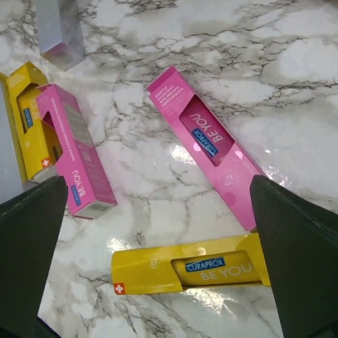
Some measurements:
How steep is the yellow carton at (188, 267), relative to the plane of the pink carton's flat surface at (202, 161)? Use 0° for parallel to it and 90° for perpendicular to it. 7°
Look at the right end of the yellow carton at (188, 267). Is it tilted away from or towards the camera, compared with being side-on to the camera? towards
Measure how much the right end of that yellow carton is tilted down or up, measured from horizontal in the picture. 7° up
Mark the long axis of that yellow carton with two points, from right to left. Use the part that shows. (265, 257) and (112, 277)
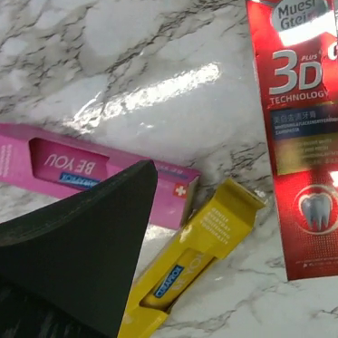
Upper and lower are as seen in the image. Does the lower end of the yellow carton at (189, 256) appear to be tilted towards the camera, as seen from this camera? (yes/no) no
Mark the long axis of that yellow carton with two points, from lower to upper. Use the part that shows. (116, 336) and (250, 190)
